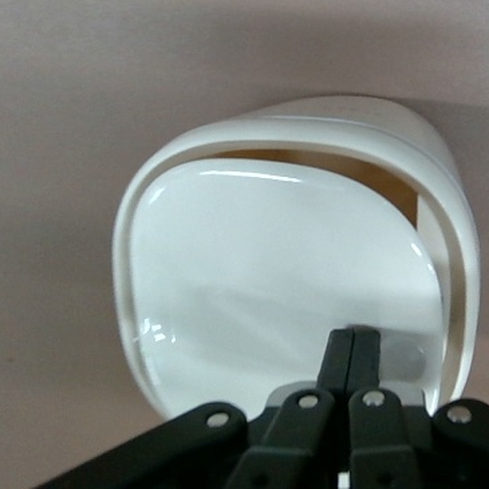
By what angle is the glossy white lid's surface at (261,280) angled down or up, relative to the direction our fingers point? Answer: Down by 7 degrees
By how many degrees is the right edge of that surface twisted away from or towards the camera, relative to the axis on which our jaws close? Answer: Towards by 4 degrees
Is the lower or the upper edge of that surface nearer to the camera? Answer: Upper
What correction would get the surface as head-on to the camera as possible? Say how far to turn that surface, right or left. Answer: Turn it right by 20 degrees
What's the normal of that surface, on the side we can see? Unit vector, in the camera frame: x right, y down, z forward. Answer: [-0.33, 0.38, -0.86]
